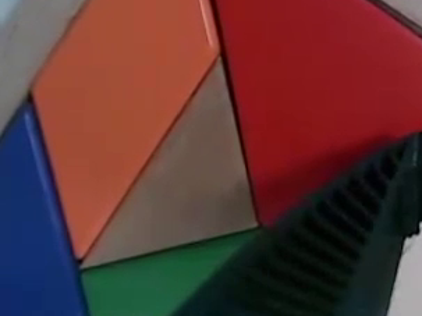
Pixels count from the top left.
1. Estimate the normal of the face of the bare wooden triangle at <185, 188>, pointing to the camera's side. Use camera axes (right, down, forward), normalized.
(-0.20, 0.22, -0.95)
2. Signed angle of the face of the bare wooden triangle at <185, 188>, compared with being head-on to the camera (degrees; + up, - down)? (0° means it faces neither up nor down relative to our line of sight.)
-16
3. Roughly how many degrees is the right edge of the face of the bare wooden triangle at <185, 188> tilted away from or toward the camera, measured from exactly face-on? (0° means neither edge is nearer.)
14 deg toward the camera
